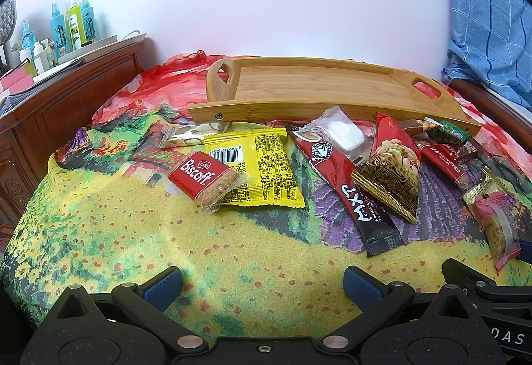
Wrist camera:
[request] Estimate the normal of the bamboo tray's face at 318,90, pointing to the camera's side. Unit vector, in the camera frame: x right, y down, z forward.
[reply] (-0.01, -0.78, -0.62)
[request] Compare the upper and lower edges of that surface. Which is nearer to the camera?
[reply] The lower edge.
